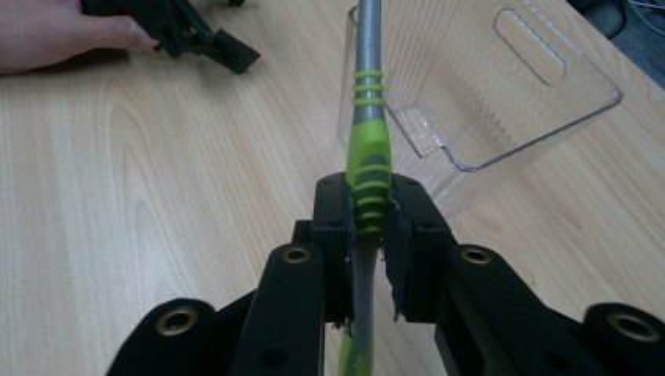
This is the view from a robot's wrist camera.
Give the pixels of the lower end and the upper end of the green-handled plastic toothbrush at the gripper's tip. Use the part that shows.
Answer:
(363, 375) and (372, 0)
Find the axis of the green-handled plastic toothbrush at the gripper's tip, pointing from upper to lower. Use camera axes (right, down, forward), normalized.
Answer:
(-0.01, 1.00, 0.10)
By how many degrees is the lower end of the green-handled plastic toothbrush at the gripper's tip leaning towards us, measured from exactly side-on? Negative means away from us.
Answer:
-7
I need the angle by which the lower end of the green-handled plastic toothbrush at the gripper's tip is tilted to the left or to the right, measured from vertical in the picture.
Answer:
Left by 1 deg.
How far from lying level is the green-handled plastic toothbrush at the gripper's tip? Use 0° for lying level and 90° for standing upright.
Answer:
33 deg.
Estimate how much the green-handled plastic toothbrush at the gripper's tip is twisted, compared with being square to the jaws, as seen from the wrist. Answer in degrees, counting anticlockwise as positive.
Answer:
0
